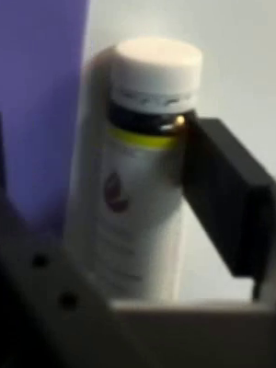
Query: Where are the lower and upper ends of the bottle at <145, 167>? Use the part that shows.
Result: <137, 302> and <152, 37>
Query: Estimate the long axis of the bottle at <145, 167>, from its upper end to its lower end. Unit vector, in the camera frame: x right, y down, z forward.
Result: (-0.06, 0.90, 0.42)
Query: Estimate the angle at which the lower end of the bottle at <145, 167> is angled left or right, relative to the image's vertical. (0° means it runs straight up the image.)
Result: 3 deg left
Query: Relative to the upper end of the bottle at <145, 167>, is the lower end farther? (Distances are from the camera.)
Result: yes
